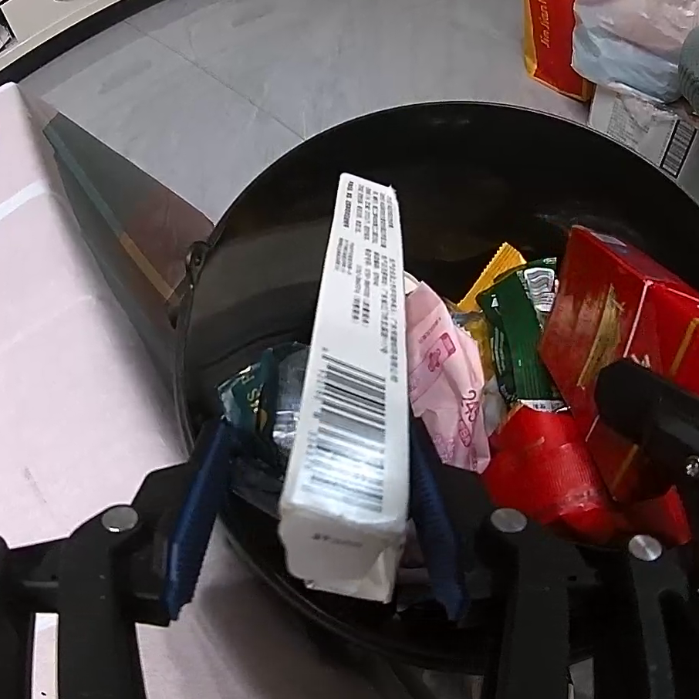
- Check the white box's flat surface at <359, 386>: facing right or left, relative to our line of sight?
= right
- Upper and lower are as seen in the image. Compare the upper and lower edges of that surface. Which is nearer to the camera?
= lower
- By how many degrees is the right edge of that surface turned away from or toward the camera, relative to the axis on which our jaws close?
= away by 15°
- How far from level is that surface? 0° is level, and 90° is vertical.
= 28°
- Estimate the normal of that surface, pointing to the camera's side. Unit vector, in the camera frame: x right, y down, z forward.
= x=0.32, y=-0.65, z=-0.69
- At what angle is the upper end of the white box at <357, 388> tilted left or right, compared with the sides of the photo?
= right by 5°
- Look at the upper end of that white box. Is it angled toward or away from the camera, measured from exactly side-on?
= away
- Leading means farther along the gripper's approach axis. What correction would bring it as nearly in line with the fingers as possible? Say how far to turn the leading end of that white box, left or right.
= turn it left by 8°
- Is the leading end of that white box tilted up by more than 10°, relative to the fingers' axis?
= yep
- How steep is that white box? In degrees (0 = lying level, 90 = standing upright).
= 17°
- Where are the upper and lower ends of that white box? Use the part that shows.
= <370, 175> and <336, 598>
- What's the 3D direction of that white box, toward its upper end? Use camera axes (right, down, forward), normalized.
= x=0.07, y=-0.73, z=0.68
